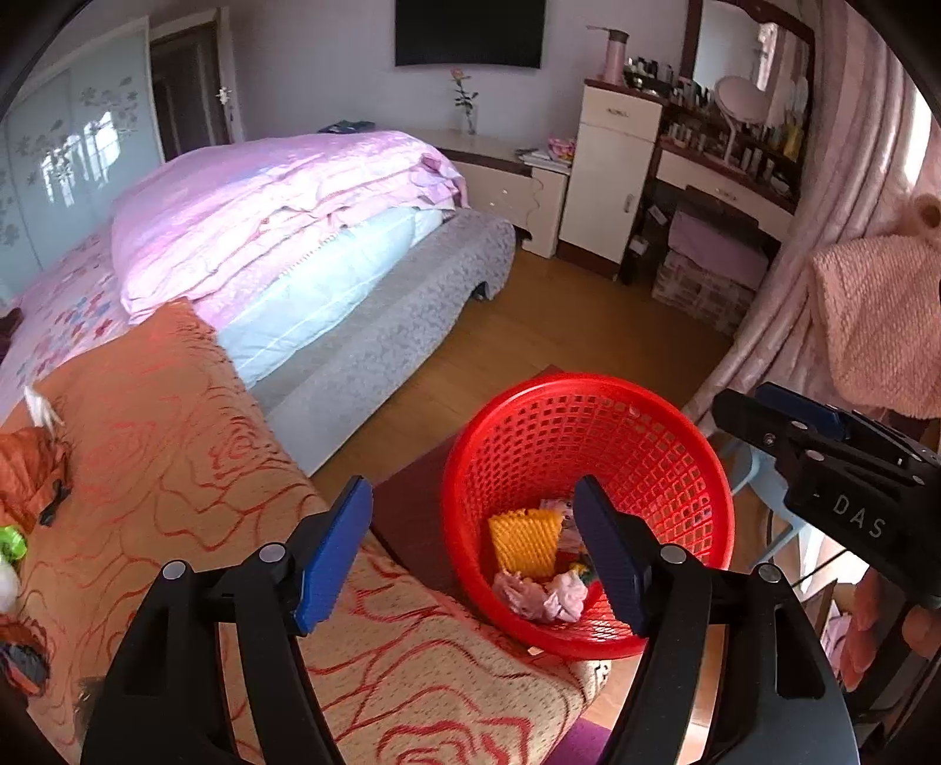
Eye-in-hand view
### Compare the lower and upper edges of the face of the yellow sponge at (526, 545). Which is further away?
lower

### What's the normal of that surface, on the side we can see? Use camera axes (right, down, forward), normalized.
(-0.07, 0.11, -0.99)

